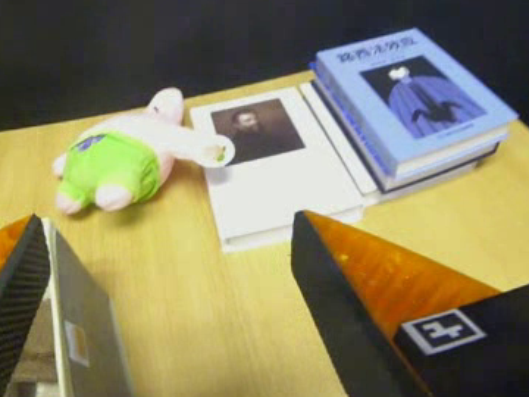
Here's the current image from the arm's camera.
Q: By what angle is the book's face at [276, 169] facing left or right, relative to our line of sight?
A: Left by 4 deg.
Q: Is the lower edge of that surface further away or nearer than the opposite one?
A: Nearer.
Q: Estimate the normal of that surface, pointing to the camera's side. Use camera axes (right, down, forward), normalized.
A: [-0.06, -0.62, -0.78]
